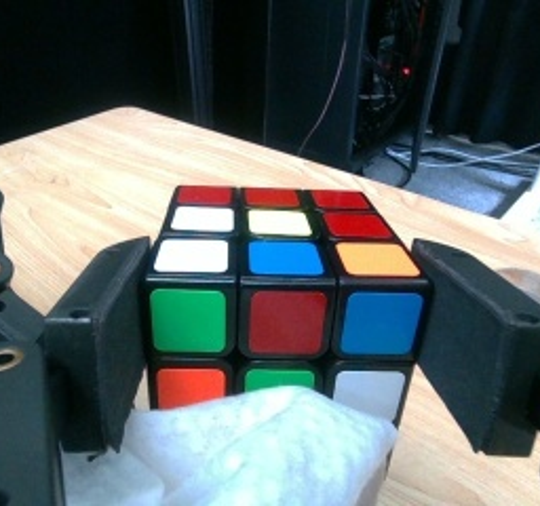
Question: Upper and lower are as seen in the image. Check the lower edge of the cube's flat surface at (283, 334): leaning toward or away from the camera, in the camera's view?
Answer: Away from the camera

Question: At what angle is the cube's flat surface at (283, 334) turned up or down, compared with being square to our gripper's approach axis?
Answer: Down by 10°

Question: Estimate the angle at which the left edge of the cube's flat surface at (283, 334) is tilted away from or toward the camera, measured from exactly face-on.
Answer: Toward the camera by 8°

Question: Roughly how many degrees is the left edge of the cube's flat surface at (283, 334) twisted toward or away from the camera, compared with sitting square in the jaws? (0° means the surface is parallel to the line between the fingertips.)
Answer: Toward the camera by 1°

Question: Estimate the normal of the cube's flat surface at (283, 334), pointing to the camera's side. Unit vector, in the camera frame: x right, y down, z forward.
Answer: x=0.09, y=0.47, z=-0.88

